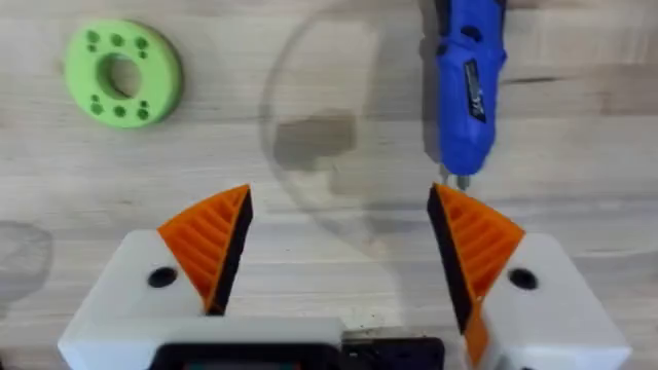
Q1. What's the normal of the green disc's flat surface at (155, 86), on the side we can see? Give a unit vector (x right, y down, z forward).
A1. (-0.02, 0.32, -0.95)

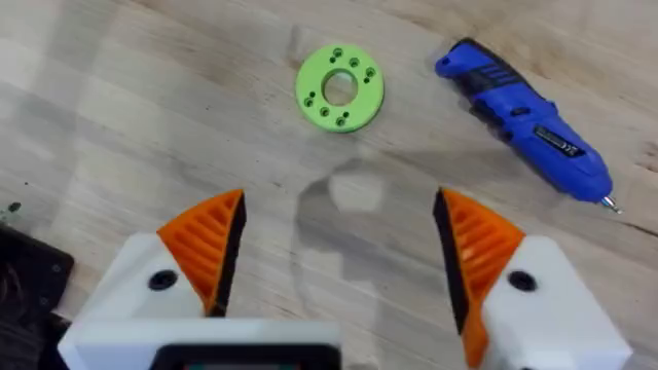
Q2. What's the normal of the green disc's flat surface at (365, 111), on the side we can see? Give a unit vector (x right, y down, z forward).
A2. (-0.08, 0.07, -0.99)

